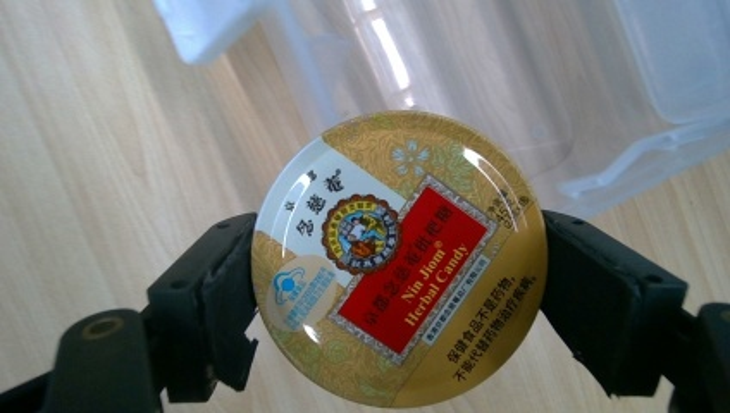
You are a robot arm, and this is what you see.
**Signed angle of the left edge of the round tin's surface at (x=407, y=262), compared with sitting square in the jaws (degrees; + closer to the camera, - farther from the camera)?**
1

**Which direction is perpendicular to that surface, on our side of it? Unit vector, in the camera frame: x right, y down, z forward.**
[0.02, 0.06, -1.00]

